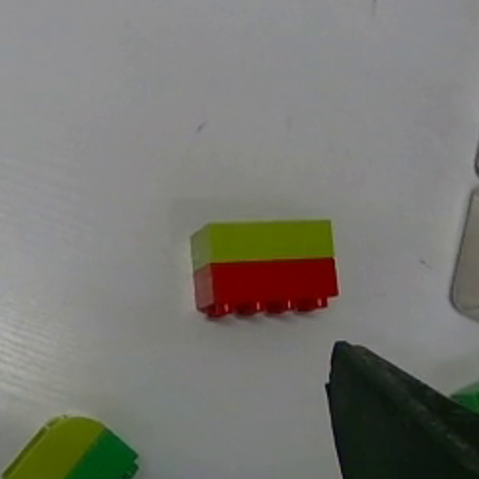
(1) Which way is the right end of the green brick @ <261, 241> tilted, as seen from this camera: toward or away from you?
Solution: Away.
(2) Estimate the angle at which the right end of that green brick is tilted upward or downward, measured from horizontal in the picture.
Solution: 4 deg up.
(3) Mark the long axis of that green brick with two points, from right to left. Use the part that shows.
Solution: <333, 237> and <191, 246>
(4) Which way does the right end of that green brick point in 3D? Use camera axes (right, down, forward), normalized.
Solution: [0.94, -0.06, 0.33]
